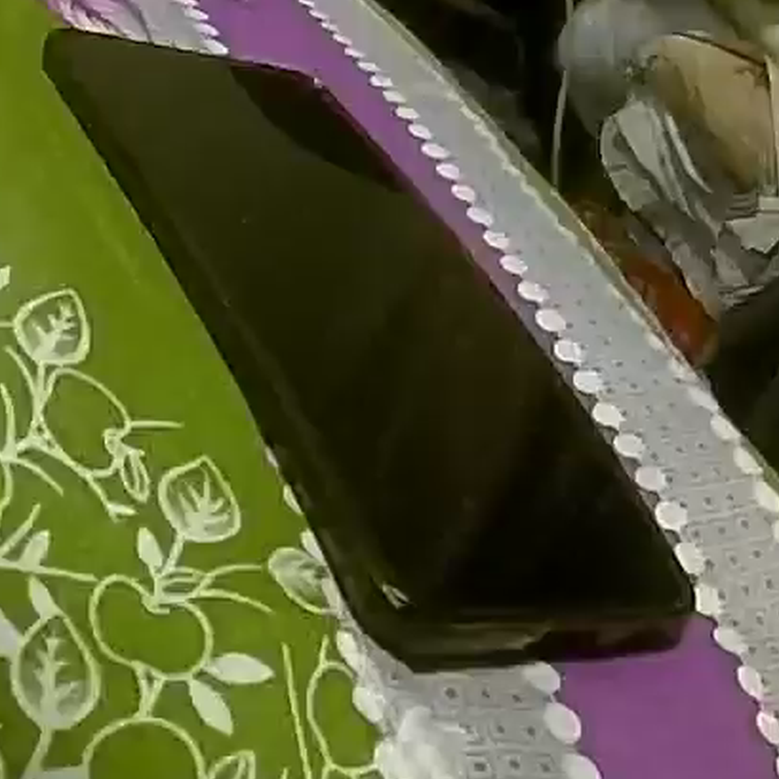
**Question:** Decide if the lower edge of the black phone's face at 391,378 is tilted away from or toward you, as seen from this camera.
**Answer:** Toward me

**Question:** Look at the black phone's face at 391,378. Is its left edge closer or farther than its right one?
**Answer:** Closer

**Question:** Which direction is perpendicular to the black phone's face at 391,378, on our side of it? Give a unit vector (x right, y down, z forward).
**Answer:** [0.46, -0.73, -0.51]

